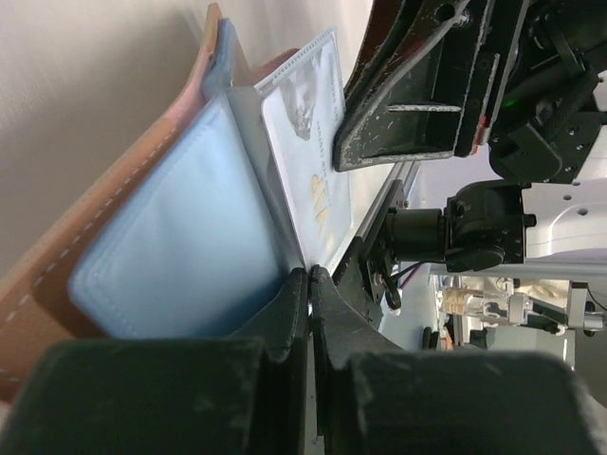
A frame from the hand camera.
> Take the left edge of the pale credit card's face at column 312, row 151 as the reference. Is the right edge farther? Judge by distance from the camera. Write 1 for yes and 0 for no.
1
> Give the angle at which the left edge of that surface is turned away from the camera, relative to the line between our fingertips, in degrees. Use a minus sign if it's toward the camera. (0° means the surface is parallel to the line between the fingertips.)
-66
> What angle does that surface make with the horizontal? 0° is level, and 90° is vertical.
7 degrees
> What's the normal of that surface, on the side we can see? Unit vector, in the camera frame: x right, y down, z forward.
[0.90, 0.11, -0.42]
